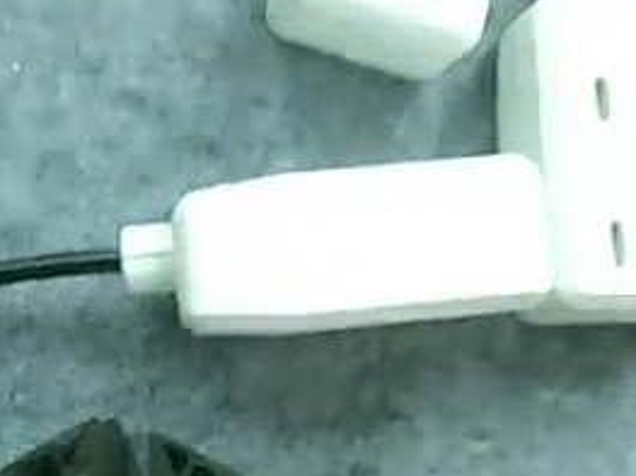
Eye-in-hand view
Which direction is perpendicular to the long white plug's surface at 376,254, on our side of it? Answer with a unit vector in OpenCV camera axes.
x=0.17, y=-0.16, z=-0.97
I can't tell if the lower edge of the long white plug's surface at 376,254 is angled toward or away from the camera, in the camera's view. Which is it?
Toward
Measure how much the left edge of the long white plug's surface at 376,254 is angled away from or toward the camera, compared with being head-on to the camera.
13° toward
